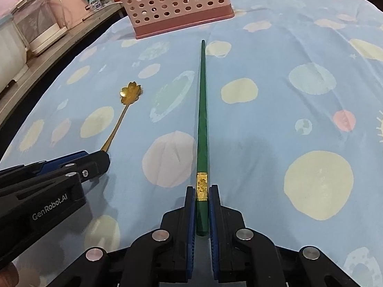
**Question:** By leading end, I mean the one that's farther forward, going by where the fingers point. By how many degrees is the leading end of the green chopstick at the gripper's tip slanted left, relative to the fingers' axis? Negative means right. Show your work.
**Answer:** Ends: upper column 203, row 40; lower column 201, row 235
Axis, lower to upper (right, down, forward): x=0.04, y=-0.76, z=0.65
Fingers: x=0.05, y=-0.27, z=0.96
Result: 0

